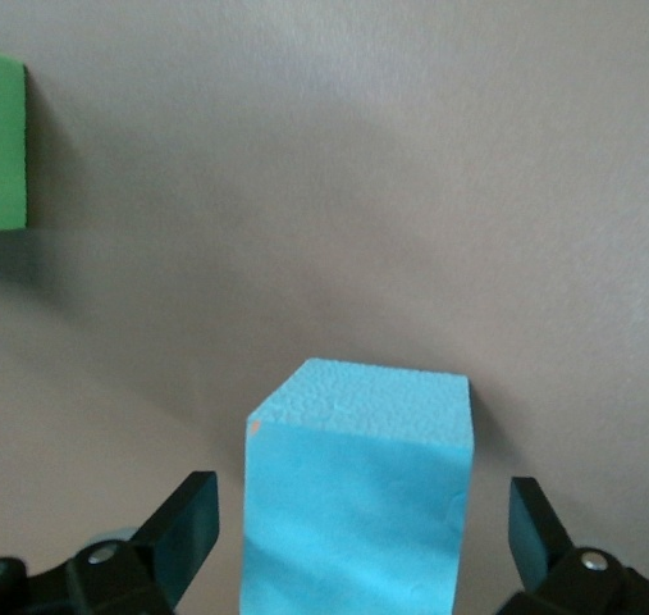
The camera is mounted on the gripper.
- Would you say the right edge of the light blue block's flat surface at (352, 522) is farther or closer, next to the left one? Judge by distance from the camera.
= closer
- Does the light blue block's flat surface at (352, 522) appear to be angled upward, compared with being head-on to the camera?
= no
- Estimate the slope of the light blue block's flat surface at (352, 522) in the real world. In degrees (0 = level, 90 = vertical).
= 3°
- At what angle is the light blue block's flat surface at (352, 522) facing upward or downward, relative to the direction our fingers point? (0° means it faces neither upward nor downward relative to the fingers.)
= 2° down
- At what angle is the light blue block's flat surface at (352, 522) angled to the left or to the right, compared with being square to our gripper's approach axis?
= 5° left
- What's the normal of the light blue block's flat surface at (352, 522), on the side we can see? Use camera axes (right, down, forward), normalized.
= (-0.23, 0.11, -0.97)
